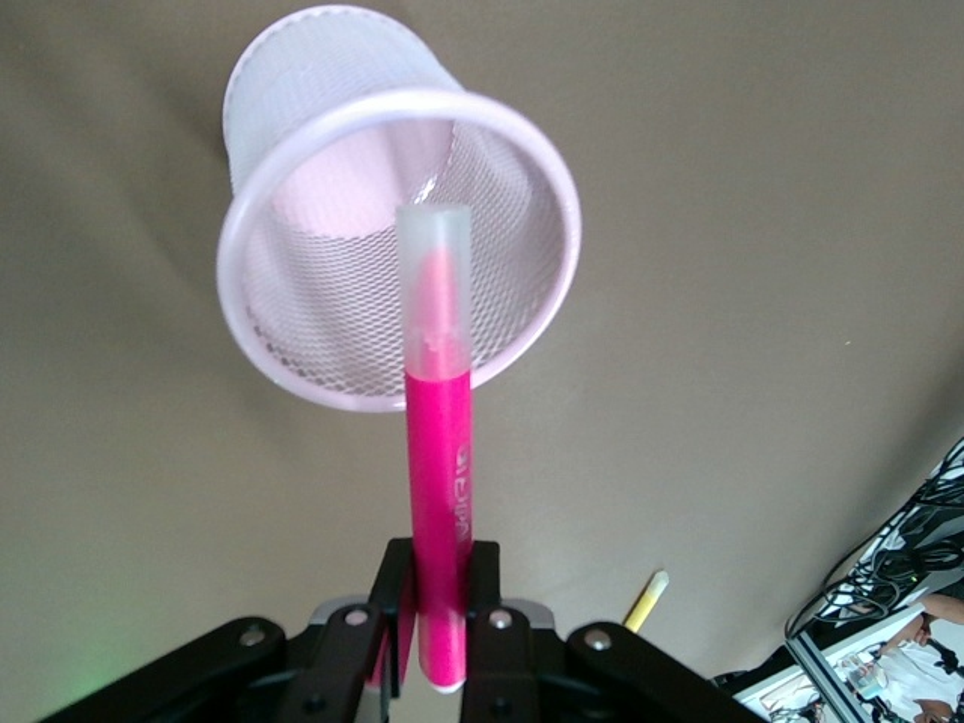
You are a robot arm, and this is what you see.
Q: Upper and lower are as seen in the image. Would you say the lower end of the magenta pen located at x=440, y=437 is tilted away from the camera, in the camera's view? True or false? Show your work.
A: Ends: lower x=444, y=692; upper x=437, y=205
Axis, upper to lower (right, down, forward): x=-0.01, y=0.95, z=0.30
Result: True
